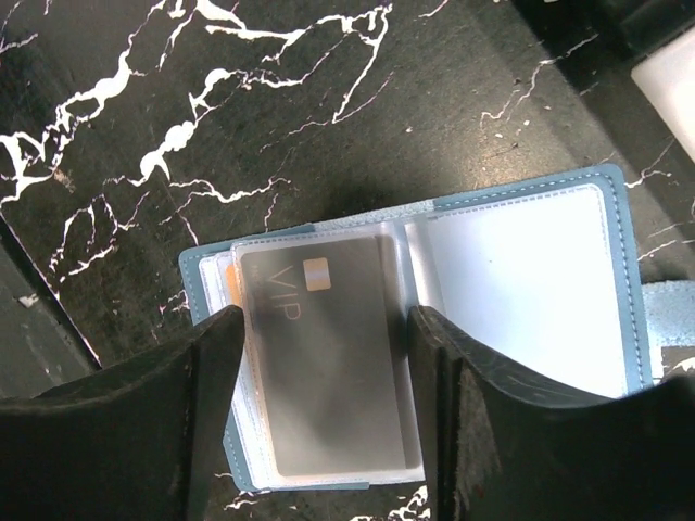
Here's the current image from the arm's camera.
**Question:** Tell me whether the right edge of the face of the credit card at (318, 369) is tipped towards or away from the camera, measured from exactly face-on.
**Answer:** Towards.

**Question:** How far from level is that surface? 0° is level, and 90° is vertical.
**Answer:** 2°.

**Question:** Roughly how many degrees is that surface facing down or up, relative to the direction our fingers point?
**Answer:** Up by 43°.

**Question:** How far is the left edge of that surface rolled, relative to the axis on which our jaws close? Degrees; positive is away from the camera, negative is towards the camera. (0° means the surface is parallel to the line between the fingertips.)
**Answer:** 12

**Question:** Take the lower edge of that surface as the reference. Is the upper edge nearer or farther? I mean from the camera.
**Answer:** Nearer.

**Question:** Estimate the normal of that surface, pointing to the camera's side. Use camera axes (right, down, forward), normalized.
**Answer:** x=-0.18, y=0.12, z=-0.98

